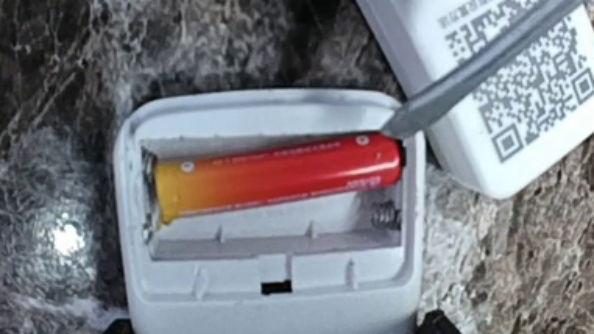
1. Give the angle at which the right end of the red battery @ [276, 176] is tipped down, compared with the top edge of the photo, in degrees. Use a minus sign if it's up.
-9
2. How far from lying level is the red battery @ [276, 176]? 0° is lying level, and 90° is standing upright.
2°
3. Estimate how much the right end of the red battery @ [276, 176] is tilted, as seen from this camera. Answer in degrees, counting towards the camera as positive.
-3
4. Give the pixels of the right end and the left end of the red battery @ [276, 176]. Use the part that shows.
[402, 153] and [150, 195]
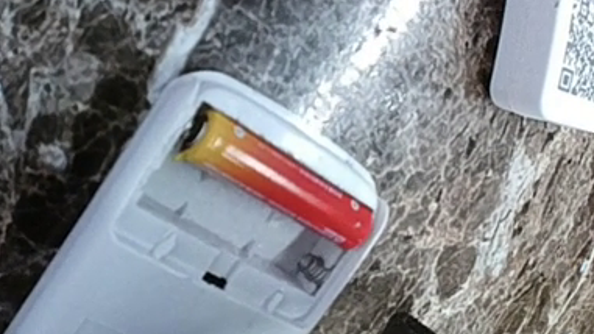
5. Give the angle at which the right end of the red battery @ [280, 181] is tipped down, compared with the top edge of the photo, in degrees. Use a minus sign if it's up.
31
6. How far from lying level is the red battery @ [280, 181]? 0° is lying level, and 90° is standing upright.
0°
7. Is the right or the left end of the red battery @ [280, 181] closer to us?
left
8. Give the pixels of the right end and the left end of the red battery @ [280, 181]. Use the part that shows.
[369, 235] and [191, 127]
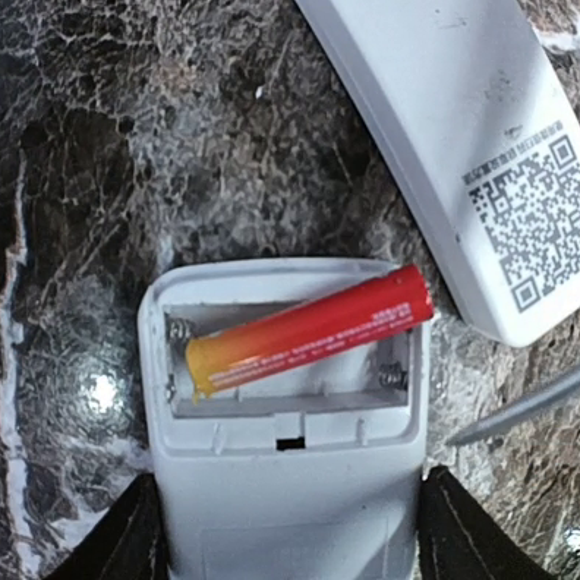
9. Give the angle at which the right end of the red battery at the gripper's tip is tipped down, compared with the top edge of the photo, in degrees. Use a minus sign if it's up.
-20
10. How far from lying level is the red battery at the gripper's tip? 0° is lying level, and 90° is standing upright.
10°
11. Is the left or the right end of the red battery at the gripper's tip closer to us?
right
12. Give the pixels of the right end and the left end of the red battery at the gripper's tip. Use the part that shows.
[427, 288] and [191, 374]
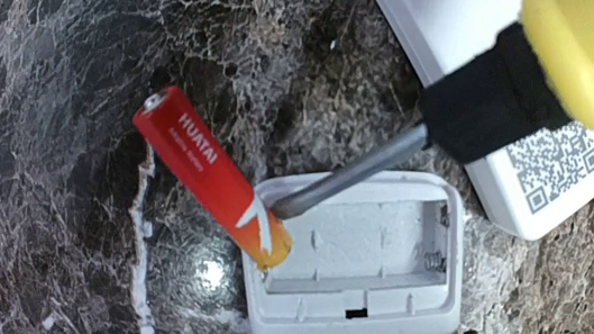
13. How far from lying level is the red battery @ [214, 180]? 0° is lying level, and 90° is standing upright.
28°
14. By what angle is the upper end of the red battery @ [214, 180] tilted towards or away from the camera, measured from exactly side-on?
27° towards
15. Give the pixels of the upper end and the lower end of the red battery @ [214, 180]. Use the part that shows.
[150, 97] and [283, 260]
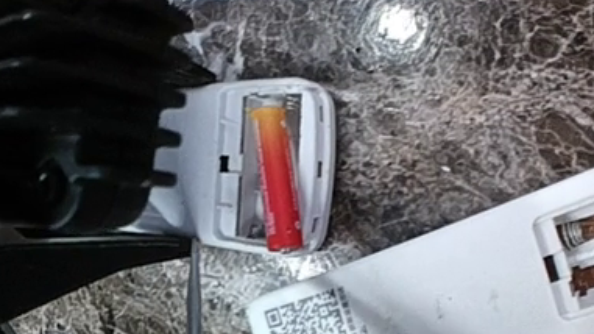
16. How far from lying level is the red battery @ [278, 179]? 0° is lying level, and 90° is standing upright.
9°
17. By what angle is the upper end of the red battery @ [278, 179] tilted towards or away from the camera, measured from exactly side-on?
16° away
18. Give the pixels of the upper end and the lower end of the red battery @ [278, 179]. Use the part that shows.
[269, 106] and [286, 252]
